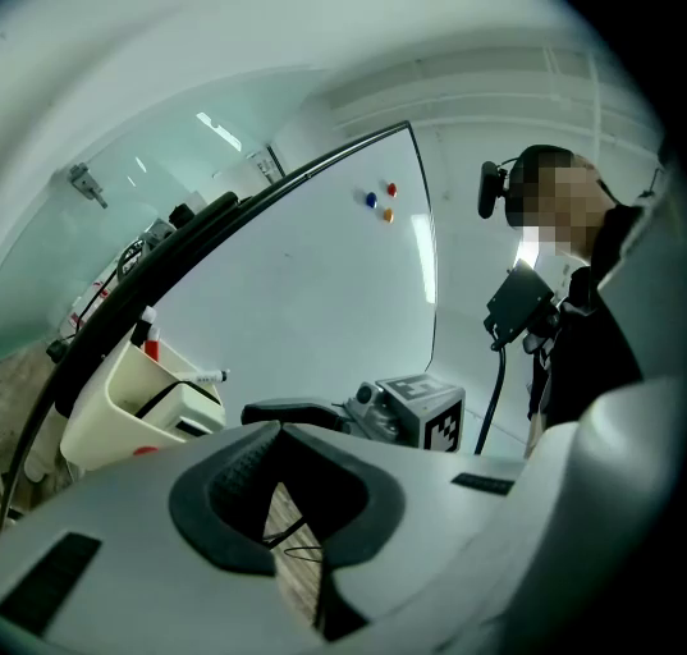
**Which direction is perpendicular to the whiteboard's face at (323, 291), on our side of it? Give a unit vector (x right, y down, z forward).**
x=0.76, y=0.30, z=-0.58

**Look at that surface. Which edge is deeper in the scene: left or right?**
Right

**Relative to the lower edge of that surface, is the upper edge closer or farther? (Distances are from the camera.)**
Closer

